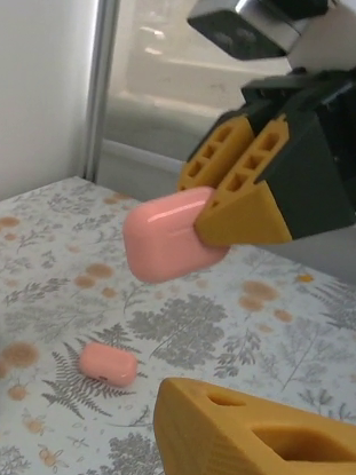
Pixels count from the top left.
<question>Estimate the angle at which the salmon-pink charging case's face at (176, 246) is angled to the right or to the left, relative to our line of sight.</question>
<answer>Right by 34°.</answer>
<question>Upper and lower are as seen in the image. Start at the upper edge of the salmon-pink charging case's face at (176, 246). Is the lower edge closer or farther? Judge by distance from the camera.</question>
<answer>Farther.</answer>
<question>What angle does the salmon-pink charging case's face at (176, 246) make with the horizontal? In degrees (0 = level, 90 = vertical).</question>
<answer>75°.</answer>
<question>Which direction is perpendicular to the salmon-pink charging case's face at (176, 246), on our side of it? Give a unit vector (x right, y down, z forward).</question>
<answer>(0.54, 0.24, -0.80)</answer>
